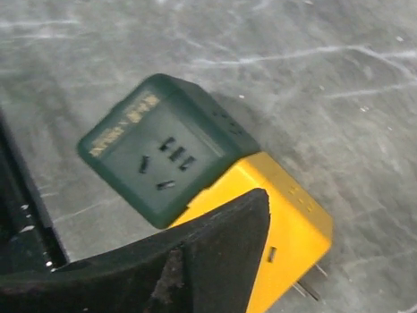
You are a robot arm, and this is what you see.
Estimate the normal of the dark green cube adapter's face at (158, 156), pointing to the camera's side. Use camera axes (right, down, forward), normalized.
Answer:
x=-0.37, y=0.01, z=-0.93
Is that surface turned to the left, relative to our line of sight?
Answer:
yes
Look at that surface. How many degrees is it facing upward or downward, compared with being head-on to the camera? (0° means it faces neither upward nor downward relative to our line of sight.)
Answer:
downward by 1 deg
